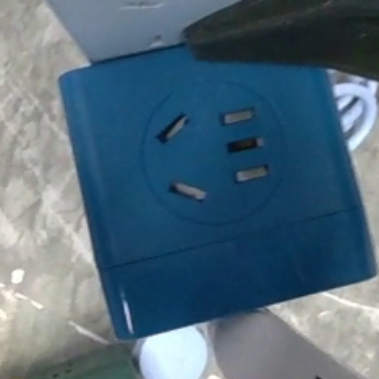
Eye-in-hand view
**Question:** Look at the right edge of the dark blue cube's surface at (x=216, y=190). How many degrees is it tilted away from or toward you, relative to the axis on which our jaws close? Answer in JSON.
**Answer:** {"direction": "away", "degrees": 4}

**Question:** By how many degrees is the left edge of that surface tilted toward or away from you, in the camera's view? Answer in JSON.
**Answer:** {"direction": "toward", "degrees": 3}

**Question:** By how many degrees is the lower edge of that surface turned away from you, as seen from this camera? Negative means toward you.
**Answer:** -1

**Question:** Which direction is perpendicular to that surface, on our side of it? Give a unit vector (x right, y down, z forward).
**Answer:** x=0.02, y=-0.03, z=-1.00

